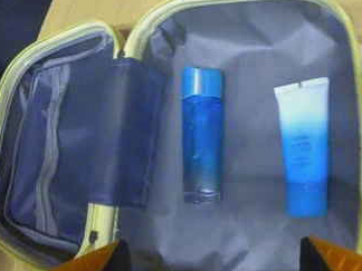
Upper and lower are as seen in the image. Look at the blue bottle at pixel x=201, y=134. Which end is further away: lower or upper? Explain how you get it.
Ends: lower x=201, y=203; upper x=201, y=66
Axis, upper to lower (right, down, forward): (-0.02, 0.99, -0.16)
Result: the upper end
